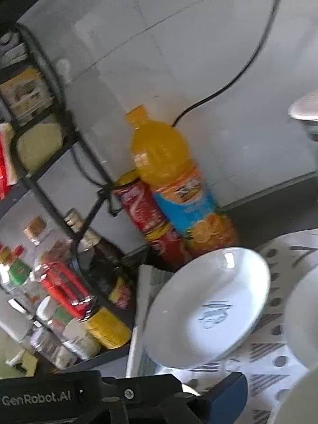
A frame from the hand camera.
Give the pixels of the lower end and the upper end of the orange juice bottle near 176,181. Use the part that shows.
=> 222,253 and 134,108
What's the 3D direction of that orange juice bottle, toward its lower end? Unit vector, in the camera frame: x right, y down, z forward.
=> (0.56, 0.79, 0.25)
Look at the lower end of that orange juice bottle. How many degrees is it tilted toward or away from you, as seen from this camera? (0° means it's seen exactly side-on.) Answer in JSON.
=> {"direction": "away", "degrees": 13}
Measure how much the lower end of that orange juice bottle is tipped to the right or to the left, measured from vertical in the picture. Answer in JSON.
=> {"direction": "right", "degrees": 31}
